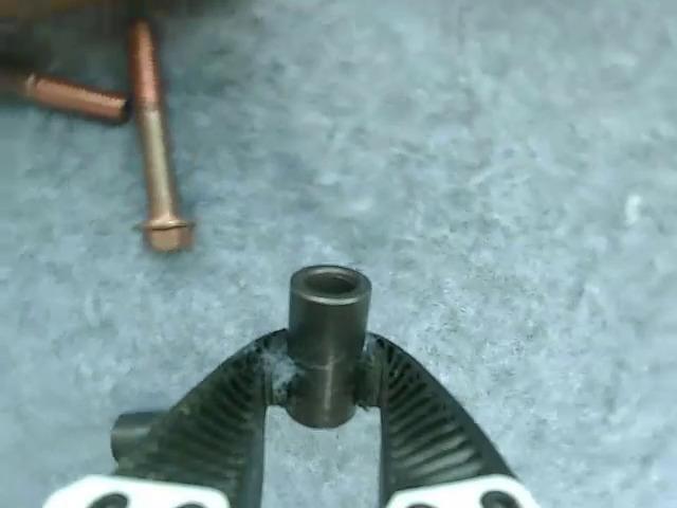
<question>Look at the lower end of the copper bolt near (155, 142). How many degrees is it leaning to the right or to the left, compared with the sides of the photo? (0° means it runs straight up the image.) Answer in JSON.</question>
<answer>{"direction": "right", "degrees": 8}</answer>
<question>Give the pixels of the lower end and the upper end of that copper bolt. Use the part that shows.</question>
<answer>(170, 250) and (139, 20)</answer>
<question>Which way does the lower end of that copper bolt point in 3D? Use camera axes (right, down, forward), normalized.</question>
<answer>[0.11, 0.99, 0.05]</answer>
